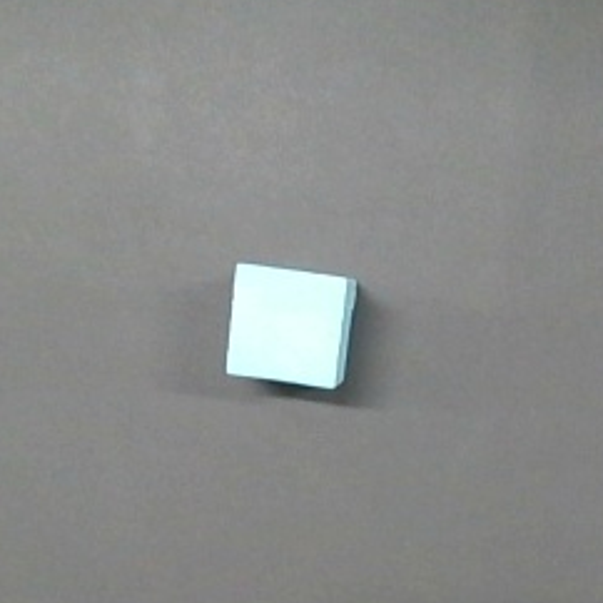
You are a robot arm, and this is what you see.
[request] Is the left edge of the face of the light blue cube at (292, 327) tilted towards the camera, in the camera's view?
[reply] No
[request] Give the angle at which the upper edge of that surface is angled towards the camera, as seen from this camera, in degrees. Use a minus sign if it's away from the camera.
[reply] 6
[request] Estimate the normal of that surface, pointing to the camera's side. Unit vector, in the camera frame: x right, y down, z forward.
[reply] (-0.15, 0.08, -0.98)
